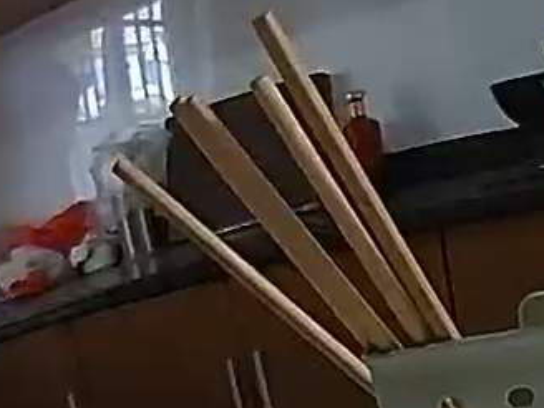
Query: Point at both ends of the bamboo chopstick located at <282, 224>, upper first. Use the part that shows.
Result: <180, 97> and <388, 351>
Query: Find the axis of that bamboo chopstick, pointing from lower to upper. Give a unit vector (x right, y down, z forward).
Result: [-0.63, -0.75, -0.22]
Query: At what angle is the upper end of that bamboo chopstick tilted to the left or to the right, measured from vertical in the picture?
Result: Left by 39 degrees.
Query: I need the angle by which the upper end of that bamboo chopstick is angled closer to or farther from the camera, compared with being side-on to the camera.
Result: Closer by 15 degrees.
